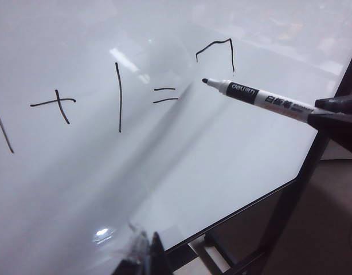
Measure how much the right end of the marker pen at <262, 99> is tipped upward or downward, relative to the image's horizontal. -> 17° down
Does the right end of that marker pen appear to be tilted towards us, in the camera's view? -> Yes
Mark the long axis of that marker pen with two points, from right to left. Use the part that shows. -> <331, 120> and <202, 80>
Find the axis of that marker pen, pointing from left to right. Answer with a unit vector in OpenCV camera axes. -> x=0.82, y=0.37, z=-0.44
